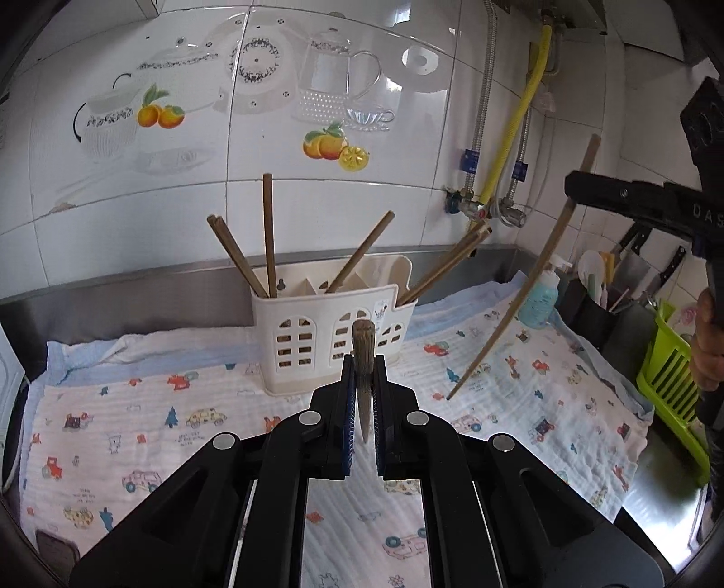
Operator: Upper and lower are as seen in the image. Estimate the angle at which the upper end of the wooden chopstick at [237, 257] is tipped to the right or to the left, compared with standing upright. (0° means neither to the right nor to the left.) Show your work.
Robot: Ends: upper [211, 214]; lower [265, 299]
Axis, lower to upper (right, down, forward): [-0.07, -0.52, -0.85]
Up: [0.13, -0.85, -0.51]
Result: To the left by 23°.
